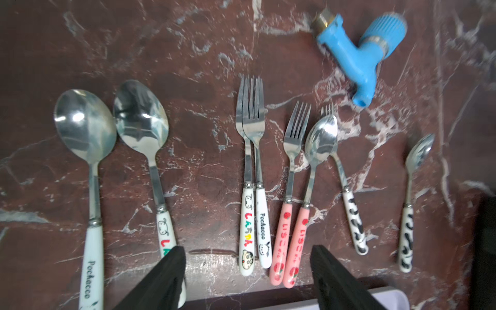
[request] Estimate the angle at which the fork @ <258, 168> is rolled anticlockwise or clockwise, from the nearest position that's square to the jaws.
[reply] 5 deg anticlockwise
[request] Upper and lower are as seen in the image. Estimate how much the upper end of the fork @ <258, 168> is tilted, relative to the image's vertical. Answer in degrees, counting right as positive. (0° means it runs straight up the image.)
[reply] -5
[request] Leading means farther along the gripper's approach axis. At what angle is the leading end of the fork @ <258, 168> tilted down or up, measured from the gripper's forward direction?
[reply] 65 deg up
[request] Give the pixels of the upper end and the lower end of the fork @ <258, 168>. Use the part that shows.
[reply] <250, 77> and <266, 268>
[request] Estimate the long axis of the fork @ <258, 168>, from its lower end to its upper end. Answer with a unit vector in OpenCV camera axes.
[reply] (-0.09, -1.00, -0.04)
